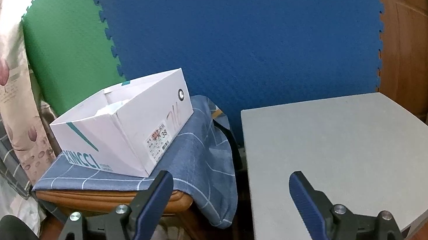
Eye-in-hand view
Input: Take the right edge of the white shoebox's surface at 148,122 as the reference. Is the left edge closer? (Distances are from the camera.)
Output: Yep
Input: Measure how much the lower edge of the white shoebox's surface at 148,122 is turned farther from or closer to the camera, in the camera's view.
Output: 9 degrees closer
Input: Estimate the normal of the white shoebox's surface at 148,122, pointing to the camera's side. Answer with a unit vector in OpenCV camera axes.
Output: x=0.94, y=-0.10, z=-0.34
